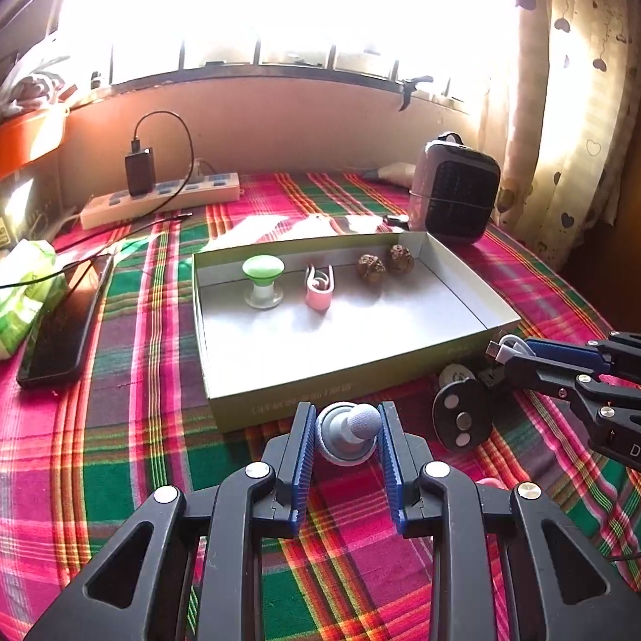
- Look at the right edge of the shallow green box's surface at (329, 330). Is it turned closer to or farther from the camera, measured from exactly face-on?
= Farther.
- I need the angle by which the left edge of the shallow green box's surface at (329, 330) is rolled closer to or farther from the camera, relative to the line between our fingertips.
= Closer by 8°.
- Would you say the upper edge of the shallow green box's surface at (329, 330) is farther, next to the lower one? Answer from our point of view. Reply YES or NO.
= YES
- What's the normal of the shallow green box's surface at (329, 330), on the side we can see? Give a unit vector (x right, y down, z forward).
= (0.10, -0.72, -0.69)
